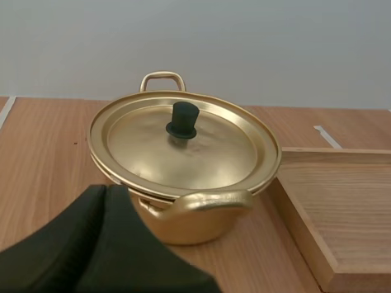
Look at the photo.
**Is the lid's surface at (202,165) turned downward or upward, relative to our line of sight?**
Up.

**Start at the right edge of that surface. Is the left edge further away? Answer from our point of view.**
No.

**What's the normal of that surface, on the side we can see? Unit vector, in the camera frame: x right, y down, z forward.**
[0.13, -0.81, -0.57]

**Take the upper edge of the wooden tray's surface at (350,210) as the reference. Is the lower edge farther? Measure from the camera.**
No.

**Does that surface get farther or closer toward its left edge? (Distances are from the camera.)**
Closer.

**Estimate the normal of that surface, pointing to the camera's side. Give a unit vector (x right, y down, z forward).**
[0.15, -0.81, -0.56]

